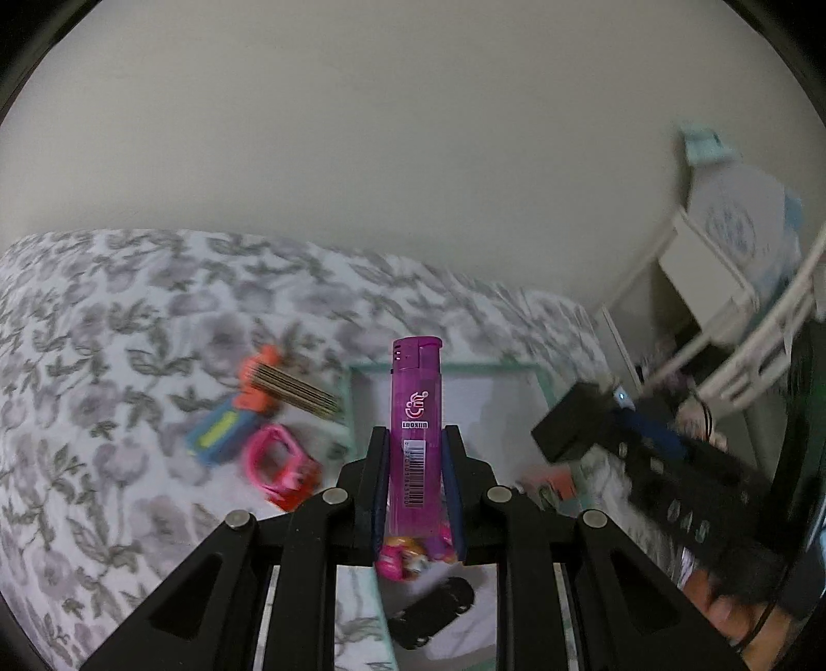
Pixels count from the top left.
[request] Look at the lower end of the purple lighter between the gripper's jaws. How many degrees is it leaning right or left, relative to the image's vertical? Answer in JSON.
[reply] {"direction": "left", "degrees": 2}
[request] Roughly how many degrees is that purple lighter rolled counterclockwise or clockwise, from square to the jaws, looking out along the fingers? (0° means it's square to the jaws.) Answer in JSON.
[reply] {"direction": "clockwise", "degrees": 3}
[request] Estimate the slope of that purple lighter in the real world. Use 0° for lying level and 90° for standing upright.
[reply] 19 degrees
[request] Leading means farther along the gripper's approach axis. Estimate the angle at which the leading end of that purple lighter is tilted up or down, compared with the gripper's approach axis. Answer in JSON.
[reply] {"direction": "up", "degrees": 57}
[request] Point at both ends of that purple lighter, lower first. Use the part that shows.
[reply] column 412, row 537 and column 420, row 336
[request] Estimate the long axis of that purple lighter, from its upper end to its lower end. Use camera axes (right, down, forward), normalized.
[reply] [-0.04, 0.93, -0.36]
